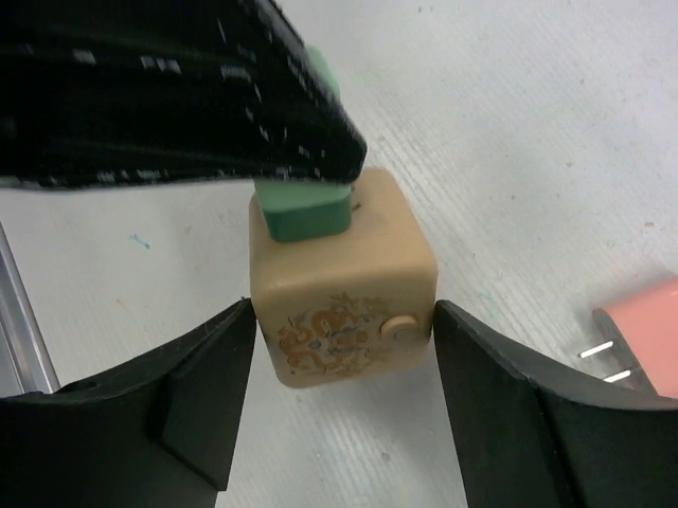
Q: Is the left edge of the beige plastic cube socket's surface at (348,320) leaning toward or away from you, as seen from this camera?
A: toward
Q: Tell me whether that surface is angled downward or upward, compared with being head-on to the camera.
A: down
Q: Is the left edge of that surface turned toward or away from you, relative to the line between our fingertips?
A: toward
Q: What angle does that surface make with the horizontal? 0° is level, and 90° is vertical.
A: 52 degrees
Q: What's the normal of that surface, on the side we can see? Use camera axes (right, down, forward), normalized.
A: [0.13, 0.60, -0.79]
